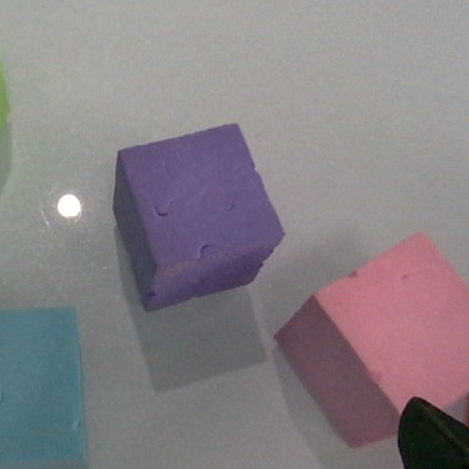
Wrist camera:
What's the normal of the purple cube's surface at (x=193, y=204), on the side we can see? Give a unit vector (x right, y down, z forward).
(0.20, -0.38, -0.90)
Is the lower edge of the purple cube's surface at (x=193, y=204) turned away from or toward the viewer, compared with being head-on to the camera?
Toward
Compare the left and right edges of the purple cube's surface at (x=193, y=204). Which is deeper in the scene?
Right
